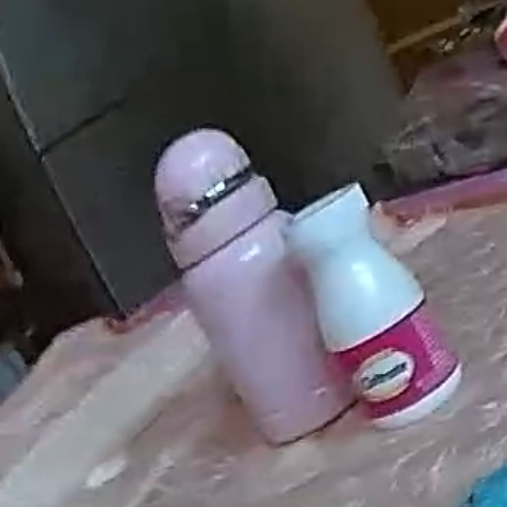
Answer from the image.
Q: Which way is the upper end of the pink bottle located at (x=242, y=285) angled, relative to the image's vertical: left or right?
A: Left.
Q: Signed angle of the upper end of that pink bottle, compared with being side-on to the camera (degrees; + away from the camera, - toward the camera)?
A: -6
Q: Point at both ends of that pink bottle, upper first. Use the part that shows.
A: (x=191, y=132) and (x=302, y=436)
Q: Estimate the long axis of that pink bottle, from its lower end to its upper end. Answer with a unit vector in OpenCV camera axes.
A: x=-0.38, y=-0.92, z=-0.07
